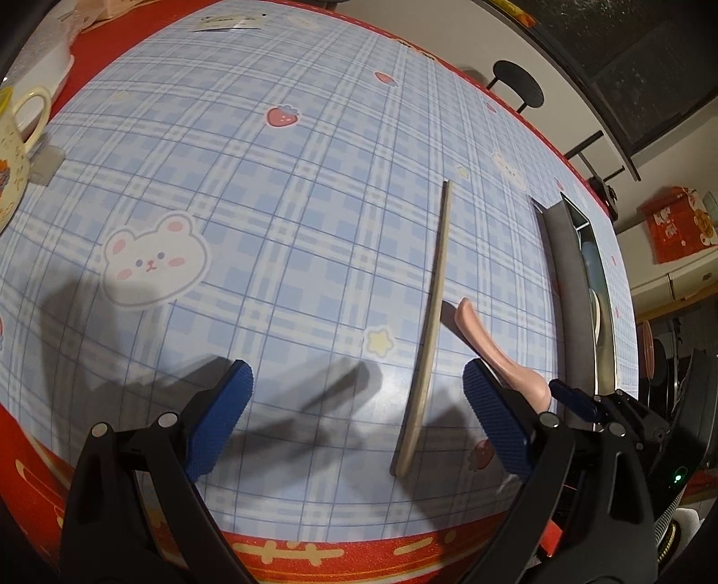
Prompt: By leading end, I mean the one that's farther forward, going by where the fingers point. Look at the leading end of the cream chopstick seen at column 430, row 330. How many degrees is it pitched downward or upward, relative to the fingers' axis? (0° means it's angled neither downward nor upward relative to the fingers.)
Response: Upward by 50 degrees

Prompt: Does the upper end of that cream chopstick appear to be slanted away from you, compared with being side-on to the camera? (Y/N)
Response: Y

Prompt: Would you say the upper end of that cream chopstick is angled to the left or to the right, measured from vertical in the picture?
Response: To the right

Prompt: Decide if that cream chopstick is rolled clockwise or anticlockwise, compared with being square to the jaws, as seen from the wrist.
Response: Clockwise

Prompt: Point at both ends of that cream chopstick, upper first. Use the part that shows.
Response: column 446, row 180 and column 399, row 477

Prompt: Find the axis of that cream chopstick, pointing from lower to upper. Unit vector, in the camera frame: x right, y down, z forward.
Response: [0.23, -0.89, 0.39]

